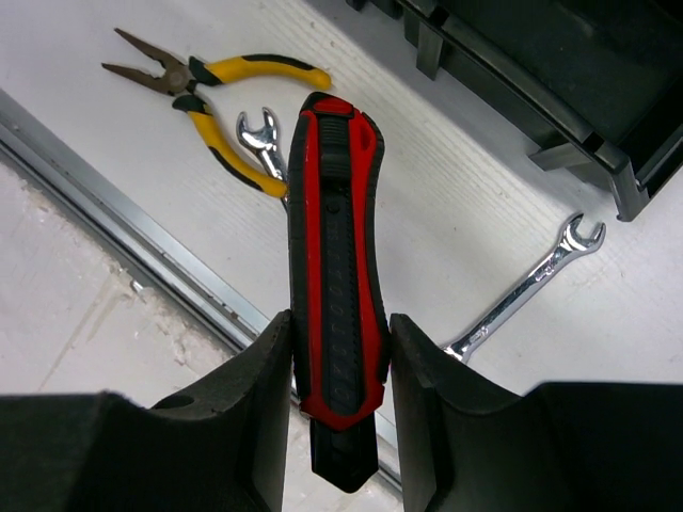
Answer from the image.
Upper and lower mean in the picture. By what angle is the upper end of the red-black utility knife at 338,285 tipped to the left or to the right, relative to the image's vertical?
left by 2 degrees
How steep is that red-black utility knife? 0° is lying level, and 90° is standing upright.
32 degrees
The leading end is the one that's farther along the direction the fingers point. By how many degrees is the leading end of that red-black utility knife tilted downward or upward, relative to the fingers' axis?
up by 16 degrees
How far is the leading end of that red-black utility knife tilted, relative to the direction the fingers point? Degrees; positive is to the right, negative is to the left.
-2
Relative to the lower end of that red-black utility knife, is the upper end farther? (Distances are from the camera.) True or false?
true
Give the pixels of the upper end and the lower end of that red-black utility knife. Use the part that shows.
330,91 and 347,490
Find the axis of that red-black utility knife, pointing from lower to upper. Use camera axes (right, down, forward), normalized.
x=-0.04, y=-0.90, z=0.44
